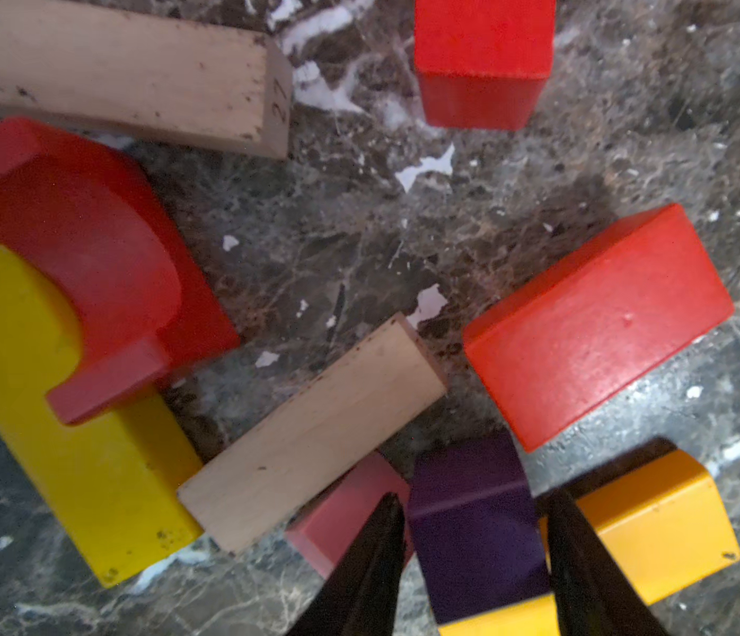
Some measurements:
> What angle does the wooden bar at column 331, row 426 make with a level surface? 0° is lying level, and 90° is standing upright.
0 degrees
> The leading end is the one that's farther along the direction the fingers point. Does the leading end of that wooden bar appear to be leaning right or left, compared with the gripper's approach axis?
right
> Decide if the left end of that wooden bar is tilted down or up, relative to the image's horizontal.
down
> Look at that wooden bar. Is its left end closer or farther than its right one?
farther
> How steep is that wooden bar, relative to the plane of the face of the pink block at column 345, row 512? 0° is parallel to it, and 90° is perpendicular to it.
40 degrees
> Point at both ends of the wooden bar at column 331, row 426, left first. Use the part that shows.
column 200, row 531 and column 426, row 349
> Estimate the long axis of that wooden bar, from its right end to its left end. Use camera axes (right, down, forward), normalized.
[-0.76, 0.60, 0.25]
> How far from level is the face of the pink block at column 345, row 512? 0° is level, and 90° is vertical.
40 degrees
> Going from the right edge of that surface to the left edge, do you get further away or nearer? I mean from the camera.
nearer
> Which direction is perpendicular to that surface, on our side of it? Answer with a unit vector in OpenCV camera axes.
[0.35, -0.25, -0.90]
